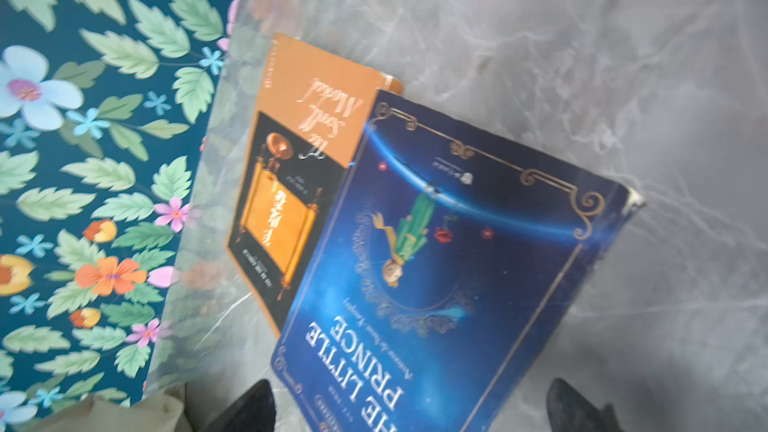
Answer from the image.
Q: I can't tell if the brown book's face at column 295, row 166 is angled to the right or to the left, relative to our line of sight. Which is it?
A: Left
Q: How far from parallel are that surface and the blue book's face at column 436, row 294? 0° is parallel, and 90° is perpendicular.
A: 3°
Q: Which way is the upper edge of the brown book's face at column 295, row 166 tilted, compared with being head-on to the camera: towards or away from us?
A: Away
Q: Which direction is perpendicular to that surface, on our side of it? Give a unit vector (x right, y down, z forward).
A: x=-0.62, y=-0.08, z=-0.78
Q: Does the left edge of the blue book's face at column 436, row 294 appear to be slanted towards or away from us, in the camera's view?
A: Away
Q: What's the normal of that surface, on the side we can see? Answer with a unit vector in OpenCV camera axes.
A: x=-0.62, y=-0.13, z=-0.78
